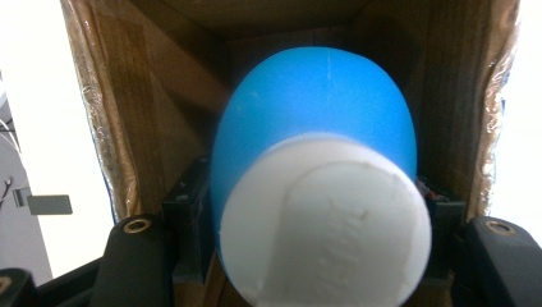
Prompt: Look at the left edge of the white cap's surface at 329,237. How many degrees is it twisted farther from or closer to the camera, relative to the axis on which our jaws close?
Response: Farther from the camera by 2°.

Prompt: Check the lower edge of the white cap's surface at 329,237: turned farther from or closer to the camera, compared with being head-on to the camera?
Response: Farther from the camera.

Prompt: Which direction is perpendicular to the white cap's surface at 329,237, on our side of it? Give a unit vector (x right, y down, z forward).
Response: (-0.04, 0.13, -0.99)

